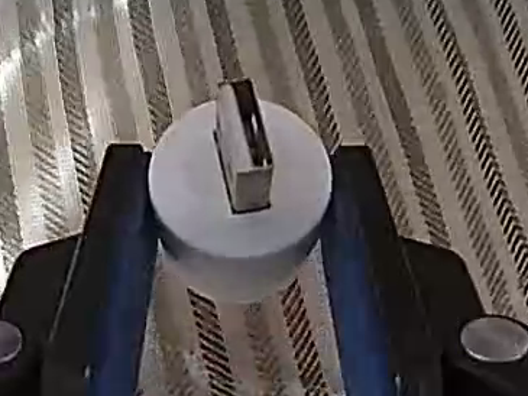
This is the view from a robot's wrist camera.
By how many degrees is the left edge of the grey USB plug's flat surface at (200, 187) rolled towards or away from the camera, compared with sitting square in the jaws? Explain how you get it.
Normal (right, down, forward): (0.12, -0.34, -0.93)
Line between the fingertips: (1.00, 0.00, 0.05)
Result: 4 degrees towards the camera
